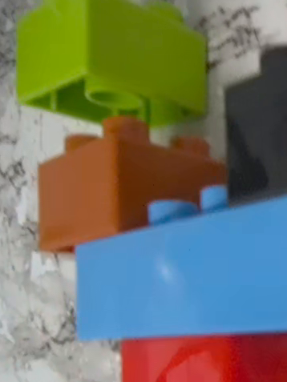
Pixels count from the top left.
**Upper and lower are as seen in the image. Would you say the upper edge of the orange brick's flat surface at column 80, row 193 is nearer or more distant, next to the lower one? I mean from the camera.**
more distant

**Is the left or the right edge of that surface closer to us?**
the right edge

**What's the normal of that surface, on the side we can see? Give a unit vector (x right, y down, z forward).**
[-0.83, -0.15, -0.54]

